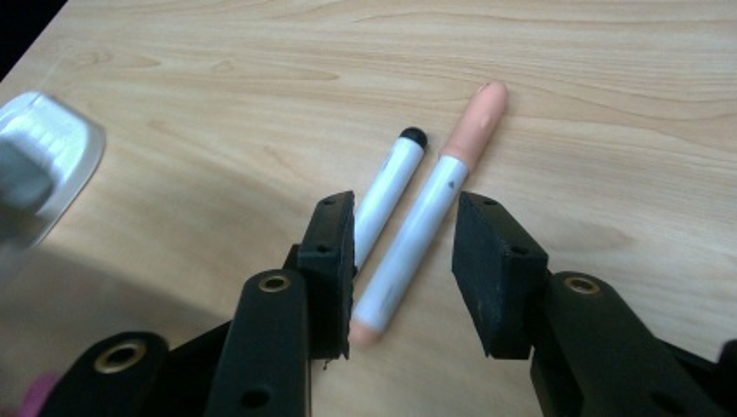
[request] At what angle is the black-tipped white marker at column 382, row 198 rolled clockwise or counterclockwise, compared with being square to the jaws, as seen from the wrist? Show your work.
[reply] Ends: upper column 416, row 127; lower column 349, row 268
Axis, lower to upper (right, down, forward): [0.42, -0.88, 0.19]
Fingers: [-0.01, -0.31, 0.95]
Result: 28° clockwise.
